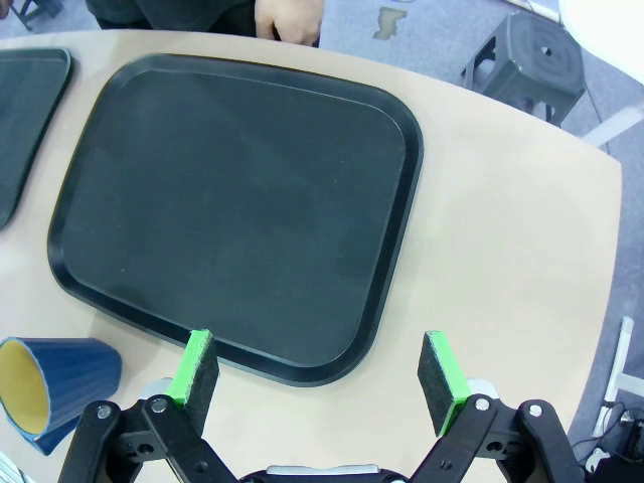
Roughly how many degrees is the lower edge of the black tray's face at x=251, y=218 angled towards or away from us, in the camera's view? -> 11° towards us
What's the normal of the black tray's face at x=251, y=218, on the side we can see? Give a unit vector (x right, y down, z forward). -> (-0.06, -0.13, -0.99)
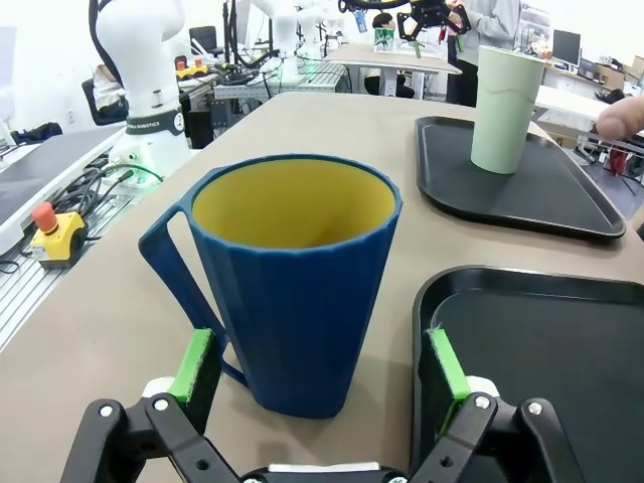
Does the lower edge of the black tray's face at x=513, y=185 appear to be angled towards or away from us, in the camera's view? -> Towards us
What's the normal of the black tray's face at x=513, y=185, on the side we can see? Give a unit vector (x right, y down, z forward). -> (0.00, -0.82, -0.58)
